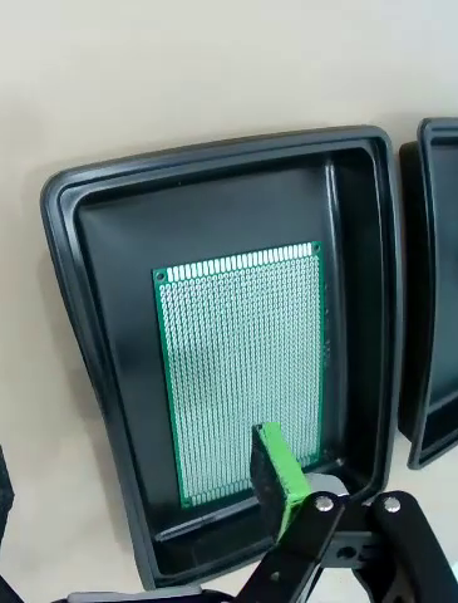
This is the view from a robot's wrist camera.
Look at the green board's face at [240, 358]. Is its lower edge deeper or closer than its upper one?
Deeper
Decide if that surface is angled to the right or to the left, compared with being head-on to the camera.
Right
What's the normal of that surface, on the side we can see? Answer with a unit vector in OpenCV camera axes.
(0.45, 0.24, -0.86)
